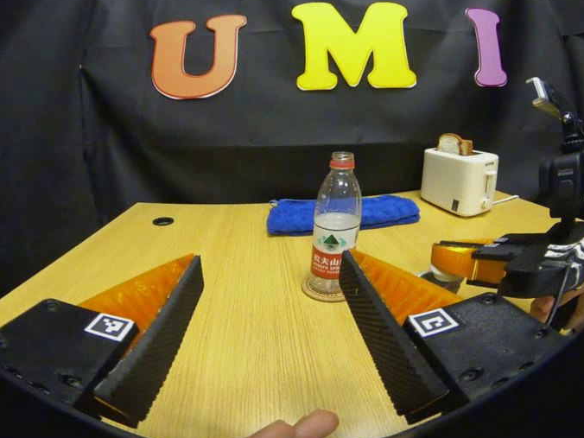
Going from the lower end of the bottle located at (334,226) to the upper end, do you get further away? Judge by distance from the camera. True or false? False.
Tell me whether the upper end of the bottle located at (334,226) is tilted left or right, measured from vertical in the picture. Right.
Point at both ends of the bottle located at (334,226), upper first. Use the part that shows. (346,151) and (317,299)
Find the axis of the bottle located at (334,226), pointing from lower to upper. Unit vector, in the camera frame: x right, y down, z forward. [0.12, -0.94, -0.33]
